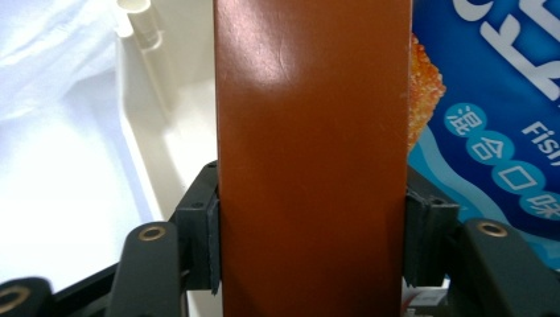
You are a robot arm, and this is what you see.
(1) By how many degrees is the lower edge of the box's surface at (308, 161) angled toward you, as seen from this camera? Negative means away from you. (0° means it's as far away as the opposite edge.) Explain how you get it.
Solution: Normal (right, down, forward): (-0.01, 0.10, -1.00)
Result: -6
